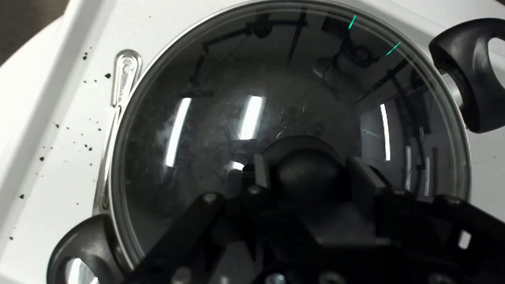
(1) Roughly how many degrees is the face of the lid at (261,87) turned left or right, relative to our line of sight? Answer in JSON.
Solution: {"direction": "right", "degrees": 3}
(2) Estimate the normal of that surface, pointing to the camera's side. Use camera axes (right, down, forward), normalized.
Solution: (0.01, -0.04, -1.00)
